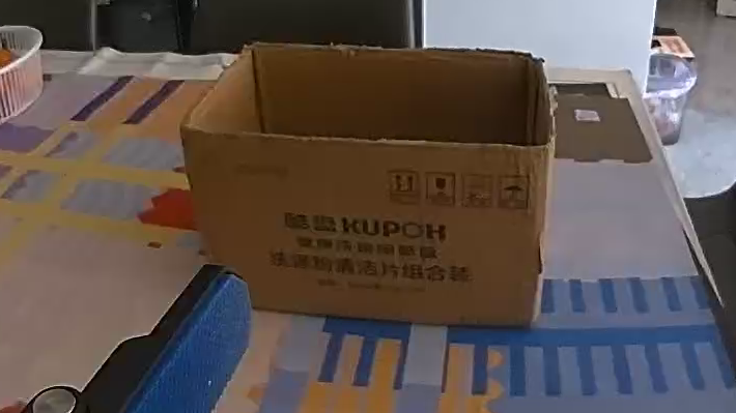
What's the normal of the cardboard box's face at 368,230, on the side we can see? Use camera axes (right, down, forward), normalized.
x=-0.19, y=0.59, z=-0.79
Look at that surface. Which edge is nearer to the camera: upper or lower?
The upper edge.
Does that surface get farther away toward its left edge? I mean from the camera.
Yes.
